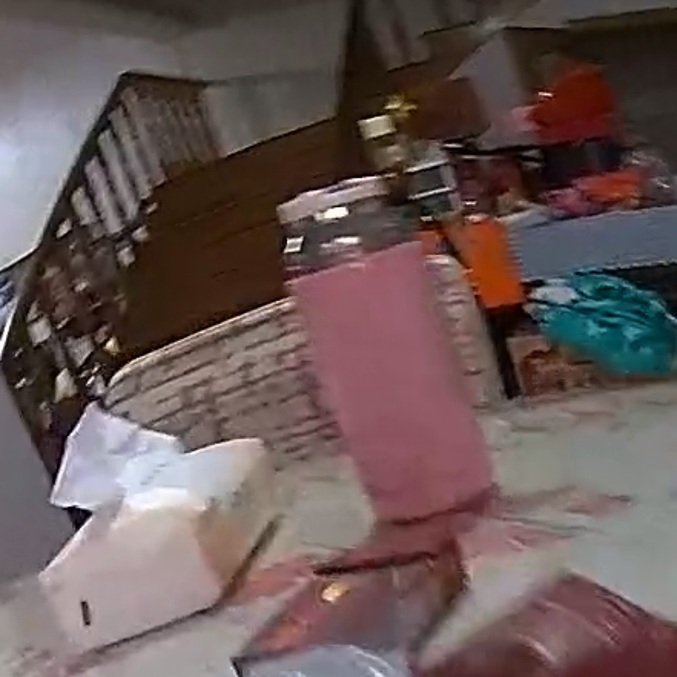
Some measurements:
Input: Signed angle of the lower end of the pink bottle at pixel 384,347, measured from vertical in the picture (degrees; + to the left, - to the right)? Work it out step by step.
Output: Ends: lower 443,513; upper 325,186
Result: -20
